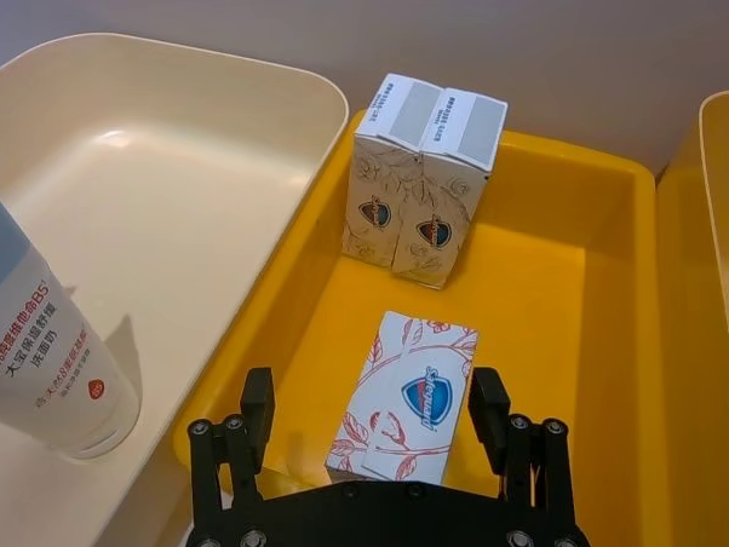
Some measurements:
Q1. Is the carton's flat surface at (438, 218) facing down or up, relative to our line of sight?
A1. Down.

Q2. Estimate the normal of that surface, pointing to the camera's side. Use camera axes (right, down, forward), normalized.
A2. [-0.35, 0.72, -0.60]

